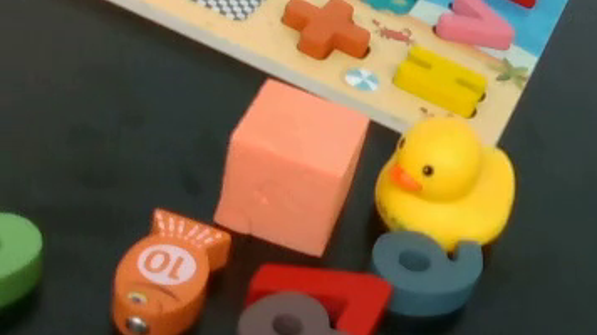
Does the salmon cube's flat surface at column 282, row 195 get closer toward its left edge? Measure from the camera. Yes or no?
no
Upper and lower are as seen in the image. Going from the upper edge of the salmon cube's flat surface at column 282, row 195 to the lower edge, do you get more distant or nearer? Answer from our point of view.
more distant
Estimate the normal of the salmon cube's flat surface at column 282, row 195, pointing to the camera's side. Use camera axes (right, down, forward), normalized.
(-0.24, 0.54, -0.81)
